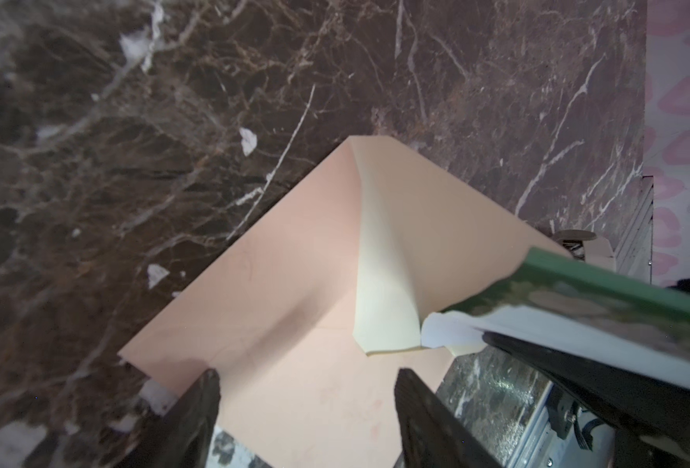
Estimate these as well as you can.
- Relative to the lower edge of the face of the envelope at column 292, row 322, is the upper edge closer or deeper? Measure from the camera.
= Closer
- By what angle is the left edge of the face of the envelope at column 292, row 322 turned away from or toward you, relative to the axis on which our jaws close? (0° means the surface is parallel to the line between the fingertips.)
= 28 degrees toward me
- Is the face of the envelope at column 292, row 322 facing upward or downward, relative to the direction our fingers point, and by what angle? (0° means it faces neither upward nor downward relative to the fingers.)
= 18 degrees upward
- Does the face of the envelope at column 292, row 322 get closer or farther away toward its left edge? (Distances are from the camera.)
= Closer
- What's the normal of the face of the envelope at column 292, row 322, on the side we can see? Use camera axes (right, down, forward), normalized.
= (0.60, 0.13, -0.79)
